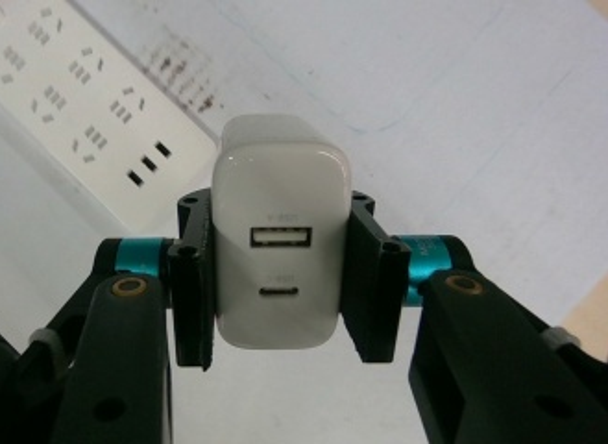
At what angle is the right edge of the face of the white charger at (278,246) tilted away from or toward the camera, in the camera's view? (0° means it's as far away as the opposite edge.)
away by 8°

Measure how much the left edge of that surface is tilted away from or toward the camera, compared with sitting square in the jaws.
toward by 1°

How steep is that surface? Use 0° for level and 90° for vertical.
20°

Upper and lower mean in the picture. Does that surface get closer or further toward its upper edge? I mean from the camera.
closer

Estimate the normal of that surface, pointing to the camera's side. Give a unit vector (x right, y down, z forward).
x=0.19, y=0.31, z=-0.93

